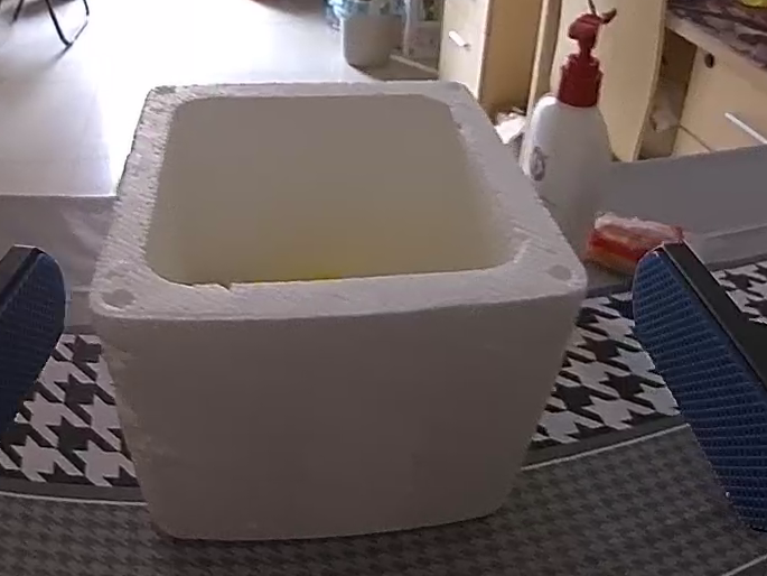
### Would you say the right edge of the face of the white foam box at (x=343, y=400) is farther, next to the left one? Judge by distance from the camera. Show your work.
Normal (right, down, forward): x=0.18, y=0.66, z=-0.73
Result: Yes.

